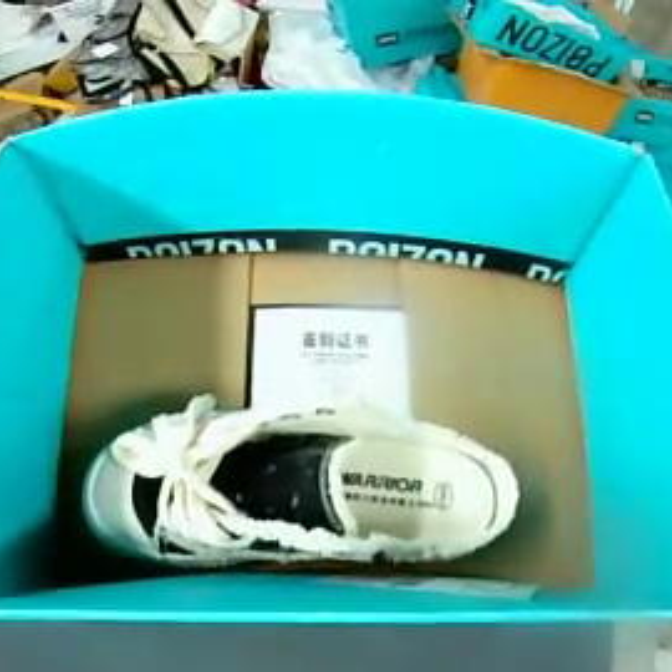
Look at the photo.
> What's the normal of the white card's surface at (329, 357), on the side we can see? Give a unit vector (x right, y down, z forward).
[0.02, -0.44, -0.90]
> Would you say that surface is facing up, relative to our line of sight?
yes
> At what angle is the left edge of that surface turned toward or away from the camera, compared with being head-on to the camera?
toward by 1 deg
